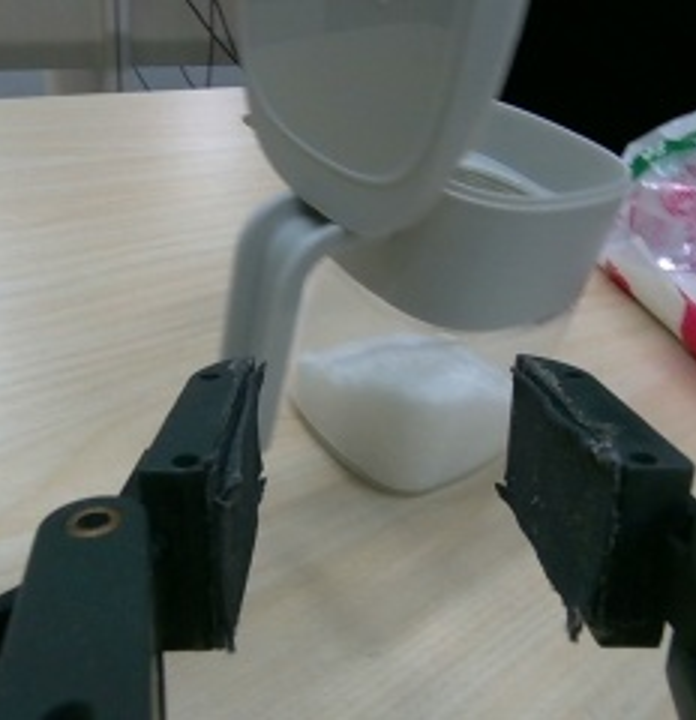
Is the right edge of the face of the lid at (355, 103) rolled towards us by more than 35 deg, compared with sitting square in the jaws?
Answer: yes
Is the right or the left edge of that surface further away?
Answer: left
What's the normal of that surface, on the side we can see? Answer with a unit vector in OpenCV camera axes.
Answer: [-0.76, 0.28, -0.59]
